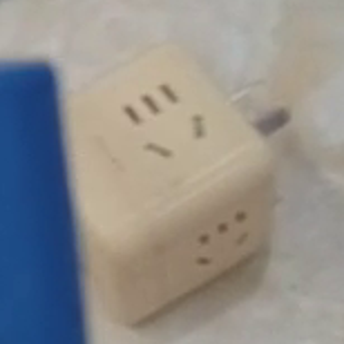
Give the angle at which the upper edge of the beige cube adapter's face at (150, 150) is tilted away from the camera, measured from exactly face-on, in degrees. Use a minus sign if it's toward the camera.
30

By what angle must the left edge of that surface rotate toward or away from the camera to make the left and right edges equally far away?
turn it 4 deg toward the camera

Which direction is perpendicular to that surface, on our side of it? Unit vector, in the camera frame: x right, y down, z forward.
[-0.04, -0.49, -0.87]

